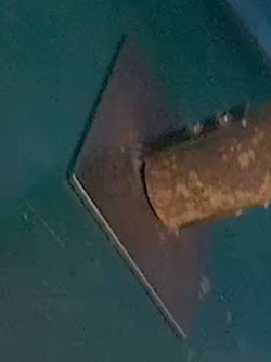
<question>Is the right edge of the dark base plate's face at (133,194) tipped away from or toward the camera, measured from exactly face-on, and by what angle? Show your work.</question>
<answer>Normal (right, down, forward): (0.83, -0.21, -0.51)
Result: 58 deg away</answer>
